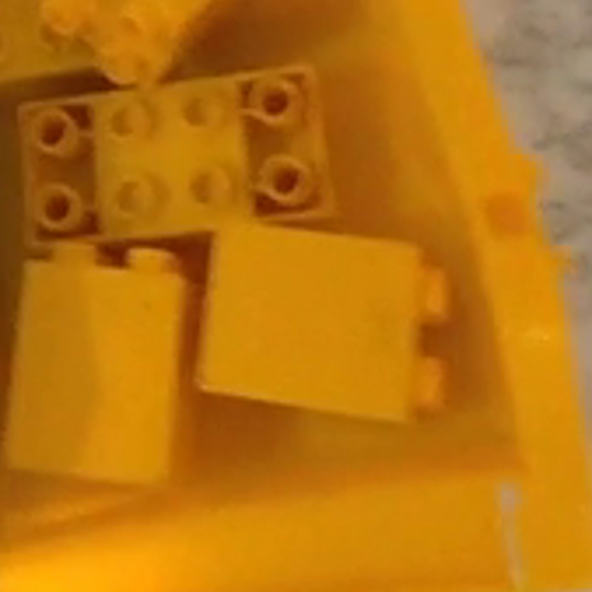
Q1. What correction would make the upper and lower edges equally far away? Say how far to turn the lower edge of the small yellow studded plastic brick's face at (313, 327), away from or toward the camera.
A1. turn it 6° away from the camera

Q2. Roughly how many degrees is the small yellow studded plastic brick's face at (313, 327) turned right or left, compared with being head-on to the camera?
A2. 7° left

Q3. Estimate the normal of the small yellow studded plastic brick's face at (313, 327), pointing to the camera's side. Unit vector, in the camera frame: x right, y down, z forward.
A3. x=-0.13, y=-0.12, z=-0.98

